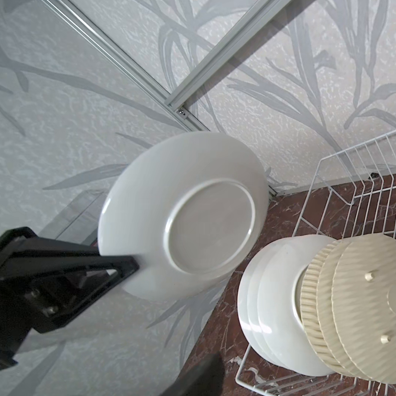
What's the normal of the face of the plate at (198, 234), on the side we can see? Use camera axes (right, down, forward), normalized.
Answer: (0.50, 0.37, -0.78)
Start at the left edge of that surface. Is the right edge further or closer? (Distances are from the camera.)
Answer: further
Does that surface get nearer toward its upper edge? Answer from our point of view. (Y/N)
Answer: Y
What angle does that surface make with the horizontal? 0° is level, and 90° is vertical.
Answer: 64 degrees
